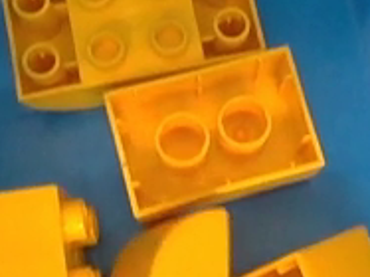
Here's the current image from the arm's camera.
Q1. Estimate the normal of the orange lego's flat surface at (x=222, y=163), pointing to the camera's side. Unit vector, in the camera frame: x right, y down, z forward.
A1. (-0.01, -0.12, -0.99)

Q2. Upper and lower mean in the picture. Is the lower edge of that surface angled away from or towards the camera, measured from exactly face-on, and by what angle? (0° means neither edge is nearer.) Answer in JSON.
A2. {"direction": "towards", "degrees": 5}

